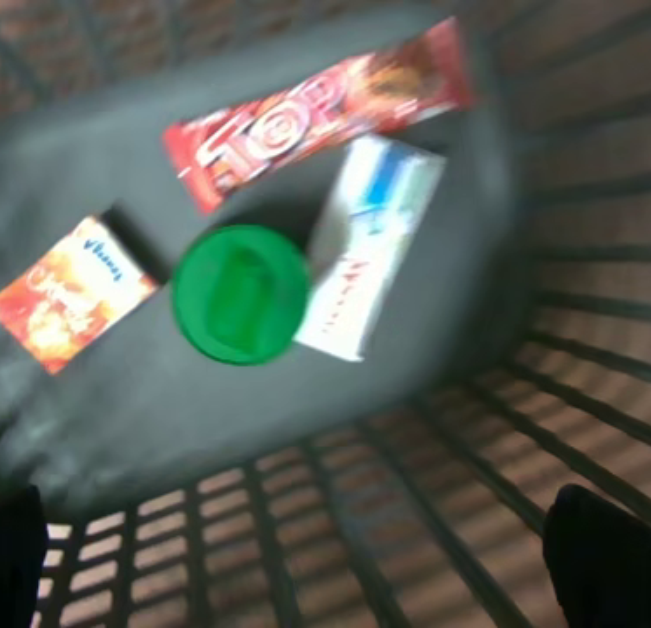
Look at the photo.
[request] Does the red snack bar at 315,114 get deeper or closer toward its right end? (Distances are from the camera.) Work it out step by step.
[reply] Ends: right 466,57; left 175,168
Axis, left to right (right, down, forward): [0.88, -0.41, 0.23]
Result: Deeper
